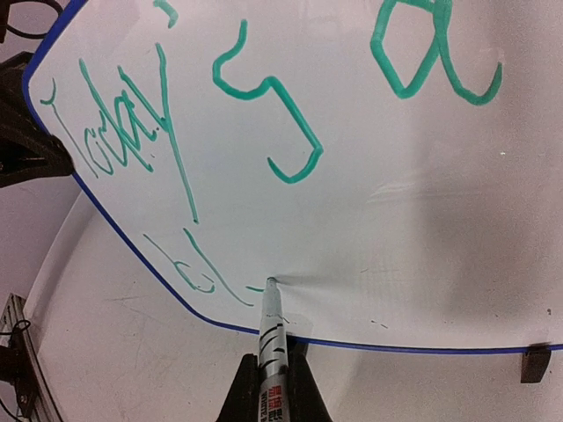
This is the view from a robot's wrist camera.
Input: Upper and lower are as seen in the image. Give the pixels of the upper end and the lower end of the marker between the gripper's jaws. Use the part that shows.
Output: (271, 278) and (275, 421)
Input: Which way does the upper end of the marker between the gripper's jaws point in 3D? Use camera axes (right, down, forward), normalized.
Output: (-0.04, -0.27, 0.96)
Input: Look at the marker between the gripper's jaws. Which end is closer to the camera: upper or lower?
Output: lower
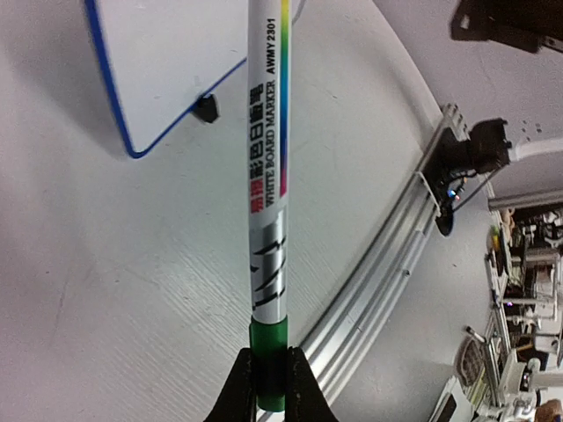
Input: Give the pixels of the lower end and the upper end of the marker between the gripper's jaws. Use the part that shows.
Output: (270, 412) and (267, 0)
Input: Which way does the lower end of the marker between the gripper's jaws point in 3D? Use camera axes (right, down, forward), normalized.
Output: (0.00, 0.97, 0.24)
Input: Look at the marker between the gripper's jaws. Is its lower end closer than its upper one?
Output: no
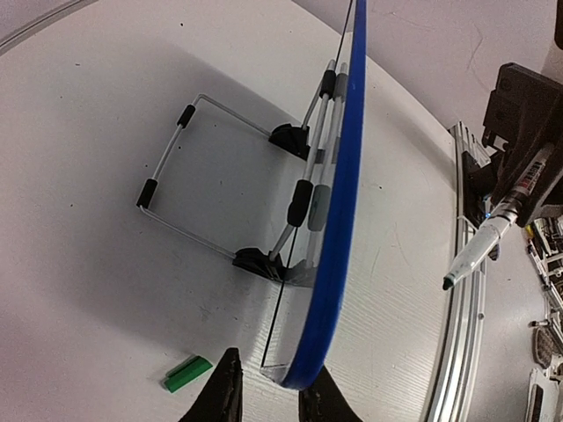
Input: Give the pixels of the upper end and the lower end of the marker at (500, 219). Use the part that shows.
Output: (549, 142) and (444, 289)
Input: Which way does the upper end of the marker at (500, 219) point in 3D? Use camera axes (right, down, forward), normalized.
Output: (0.81, -0.53, 0.26)
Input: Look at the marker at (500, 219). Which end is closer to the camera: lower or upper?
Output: lower
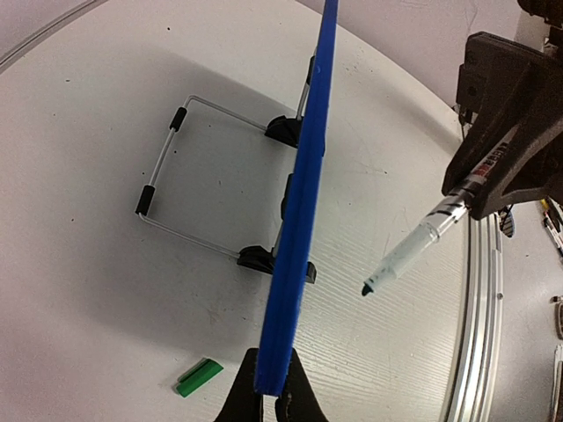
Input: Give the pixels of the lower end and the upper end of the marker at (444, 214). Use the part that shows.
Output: (361, 294) and (517, 126)
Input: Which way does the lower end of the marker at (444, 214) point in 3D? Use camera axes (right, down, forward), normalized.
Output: (-0.78, 0.62, -0.11)
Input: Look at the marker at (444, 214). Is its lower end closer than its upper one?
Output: yes
